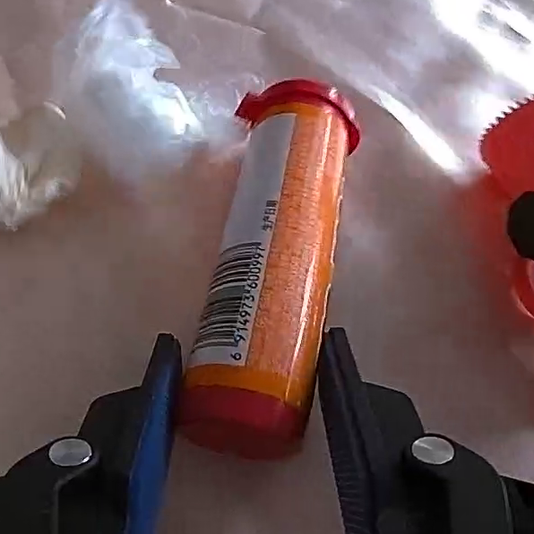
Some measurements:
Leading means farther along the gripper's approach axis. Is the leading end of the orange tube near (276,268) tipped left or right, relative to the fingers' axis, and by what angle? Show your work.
Ends: upper (313,81); lower (236,454)
Axis, lower to upper (right, down, forward): [0.18, -0.82, 0.54]
Fingers: [-0.03, -0.36, 0.93]
Result: Right by 14 degrees.

